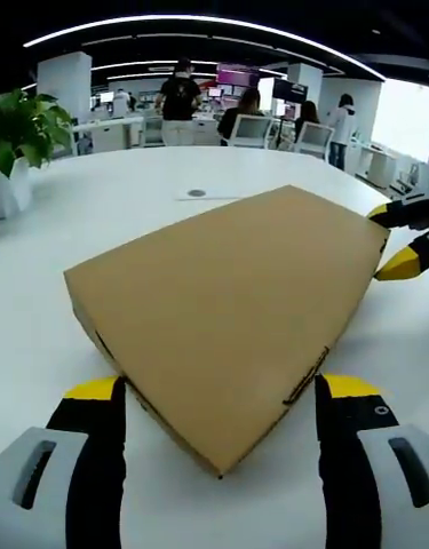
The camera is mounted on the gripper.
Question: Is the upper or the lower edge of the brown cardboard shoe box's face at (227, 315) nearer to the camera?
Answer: Lower

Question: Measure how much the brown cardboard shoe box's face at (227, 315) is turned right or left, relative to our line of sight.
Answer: 7° right

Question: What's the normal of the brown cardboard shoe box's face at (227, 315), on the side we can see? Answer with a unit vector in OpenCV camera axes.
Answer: x=0.07, y=-0.76, z=-0.65

